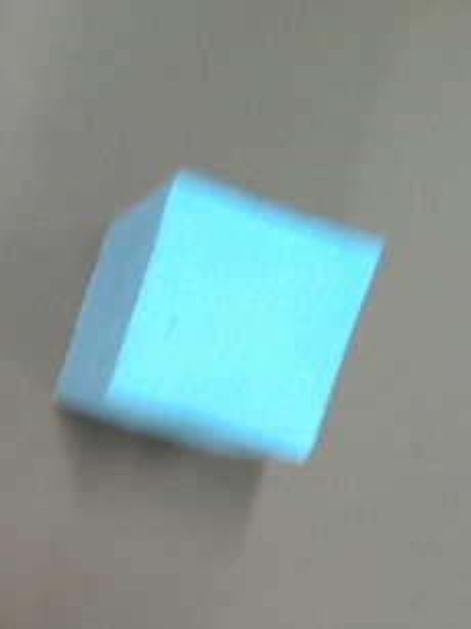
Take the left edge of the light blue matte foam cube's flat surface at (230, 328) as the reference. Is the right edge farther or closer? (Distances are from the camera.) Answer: farther
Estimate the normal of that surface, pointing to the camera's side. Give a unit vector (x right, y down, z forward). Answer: (0.40, -0.07, -0.91)
